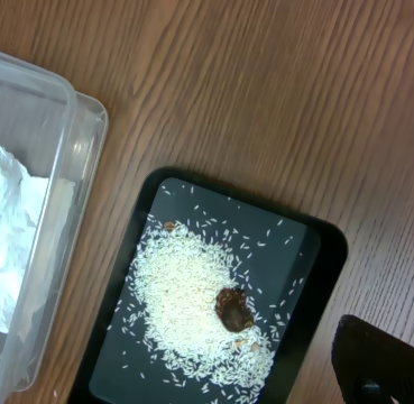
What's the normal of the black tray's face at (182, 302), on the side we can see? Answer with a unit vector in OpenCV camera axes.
x=0.00, y=0.07, z=-1.00

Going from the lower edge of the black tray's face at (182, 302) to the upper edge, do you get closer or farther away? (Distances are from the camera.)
closer

